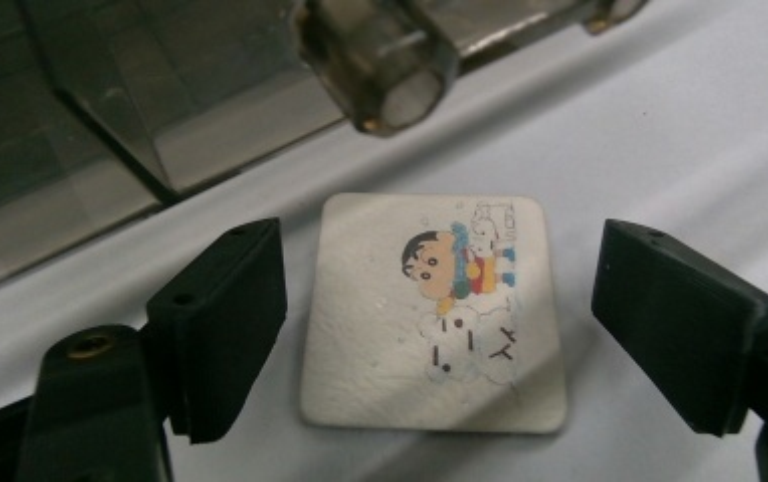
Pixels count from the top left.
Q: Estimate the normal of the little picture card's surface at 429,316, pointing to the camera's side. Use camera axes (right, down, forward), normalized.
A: x=-0.09, y=-0.41, z=-0.91
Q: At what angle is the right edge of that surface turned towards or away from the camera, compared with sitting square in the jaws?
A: towards by 2°
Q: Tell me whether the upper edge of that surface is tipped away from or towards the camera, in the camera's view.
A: away
